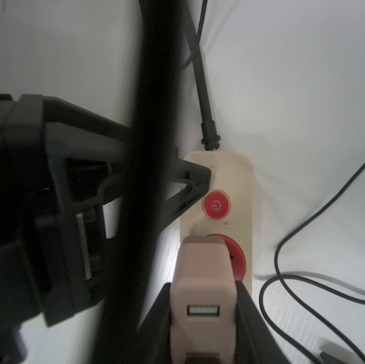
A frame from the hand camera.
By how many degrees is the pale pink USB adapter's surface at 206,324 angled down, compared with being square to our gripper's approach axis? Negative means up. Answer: -28
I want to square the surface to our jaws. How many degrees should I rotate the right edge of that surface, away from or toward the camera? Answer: turn it 1 deg toward the camera
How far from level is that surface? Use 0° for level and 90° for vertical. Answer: 6 deg
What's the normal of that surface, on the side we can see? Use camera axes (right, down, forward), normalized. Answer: x=-0.08, y=-0.02, z=-1.00
